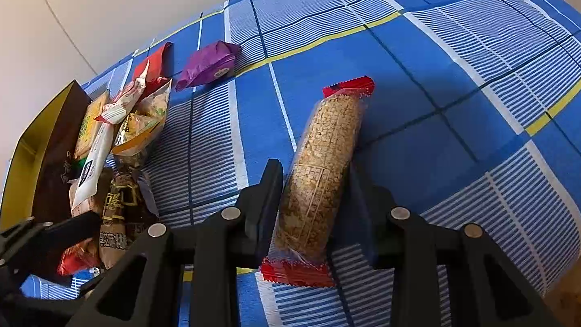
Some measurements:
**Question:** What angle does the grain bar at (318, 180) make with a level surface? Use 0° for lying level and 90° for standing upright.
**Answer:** 4 degrees

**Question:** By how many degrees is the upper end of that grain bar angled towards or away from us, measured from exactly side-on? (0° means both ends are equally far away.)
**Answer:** away by 17 degrees

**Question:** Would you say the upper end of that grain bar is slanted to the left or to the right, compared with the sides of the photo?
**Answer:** right

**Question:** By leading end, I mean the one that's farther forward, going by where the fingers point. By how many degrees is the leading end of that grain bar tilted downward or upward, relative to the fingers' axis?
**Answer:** up by 42 degrees

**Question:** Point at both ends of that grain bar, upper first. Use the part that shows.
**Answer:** (348, 71) and (284, 286)

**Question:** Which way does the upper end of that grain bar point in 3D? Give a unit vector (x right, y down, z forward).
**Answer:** (0.32, -0.91, 0.27)

